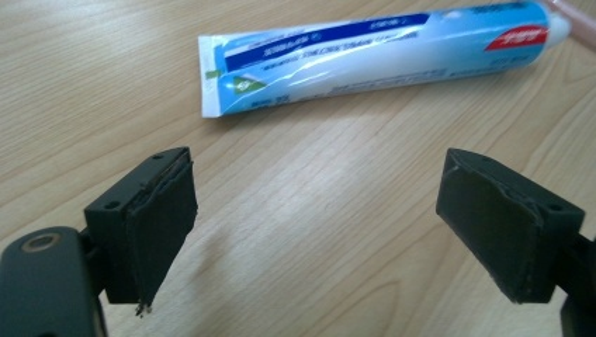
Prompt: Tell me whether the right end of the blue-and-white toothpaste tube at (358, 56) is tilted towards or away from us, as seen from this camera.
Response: Away from us

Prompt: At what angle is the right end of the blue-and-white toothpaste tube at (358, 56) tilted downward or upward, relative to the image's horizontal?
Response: 8° upward

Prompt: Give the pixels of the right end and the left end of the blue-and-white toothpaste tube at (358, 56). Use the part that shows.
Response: (570, 25) and (194, 81)

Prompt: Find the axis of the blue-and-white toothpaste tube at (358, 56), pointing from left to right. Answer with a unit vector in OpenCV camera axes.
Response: [0.98, -0.17, 0.07]

